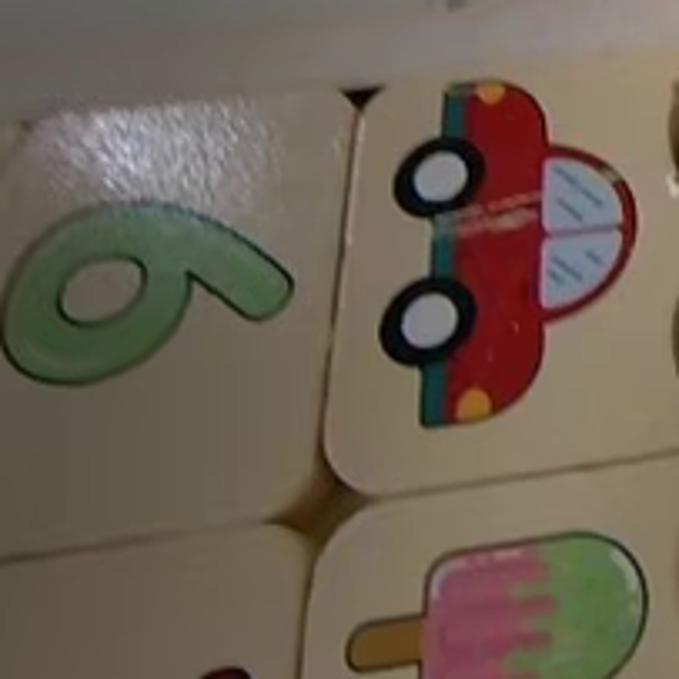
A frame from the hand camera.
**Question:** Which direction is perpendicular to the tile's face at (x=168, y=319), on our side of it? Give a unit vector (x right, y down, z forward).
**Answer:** x=-0.39, y=-0.34, z=-0.85

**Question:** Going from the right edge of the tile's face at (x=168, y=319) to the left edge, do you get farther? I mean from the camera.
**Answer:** Yes

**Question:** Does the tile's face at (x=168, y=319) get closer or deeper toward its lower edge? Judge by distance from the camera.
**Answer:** Closer

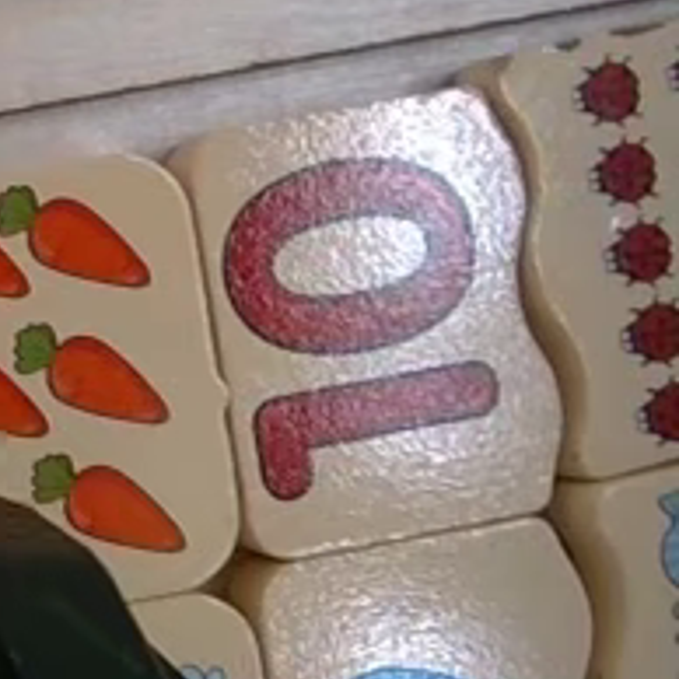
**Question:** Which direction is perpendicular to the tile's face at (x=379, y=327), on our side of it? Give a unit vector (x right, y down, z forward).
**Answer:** x=0.52, y=-0.01, z=-0.86

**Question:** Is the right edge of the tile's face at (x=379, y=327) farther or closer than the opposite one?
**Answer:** Farther

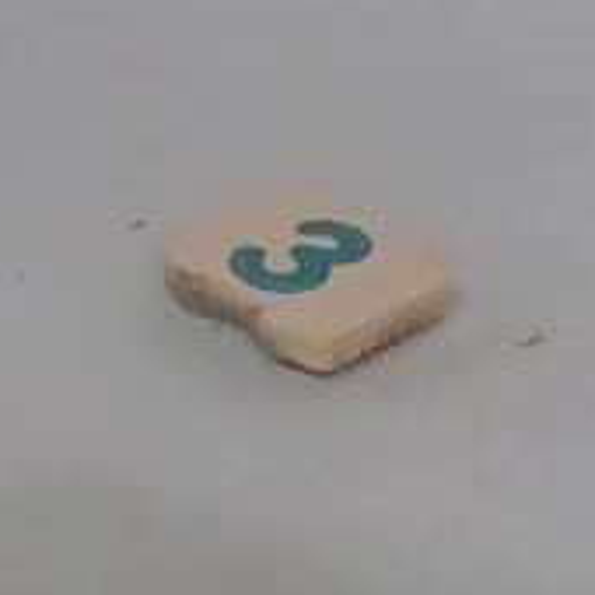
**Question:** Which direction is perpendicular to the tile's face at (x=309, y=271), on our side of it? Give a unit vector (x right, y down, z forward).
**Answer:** x=0.01, y=-0.85, z=-0.53

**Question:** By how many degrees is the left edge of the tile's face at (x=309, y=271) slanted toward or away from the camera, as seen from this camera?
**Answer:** 2 degrees toward the camera

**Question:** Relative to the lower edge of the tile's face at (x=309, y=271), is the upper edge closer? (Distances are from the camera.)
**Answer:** No

